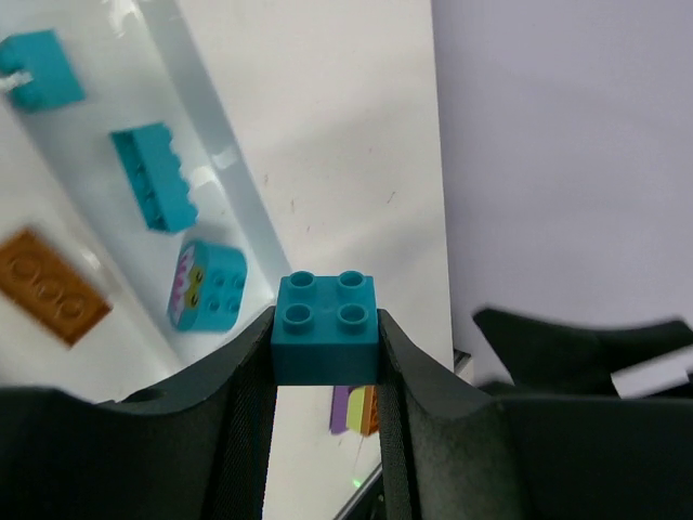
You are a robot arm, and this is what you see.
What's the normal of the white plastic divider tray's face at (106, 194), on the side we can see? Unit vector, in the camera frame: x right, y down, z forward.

(0.76, 0.16, -0.64)

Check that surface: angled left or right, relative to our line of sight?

right

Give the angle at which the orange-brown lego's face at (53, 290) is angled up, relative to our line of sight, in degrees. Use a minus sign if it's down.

-15

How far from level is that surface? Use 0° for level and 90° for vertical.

5°

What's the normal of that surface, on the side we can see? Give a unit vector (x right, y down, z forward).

(0.71, 0.21, -0.67)

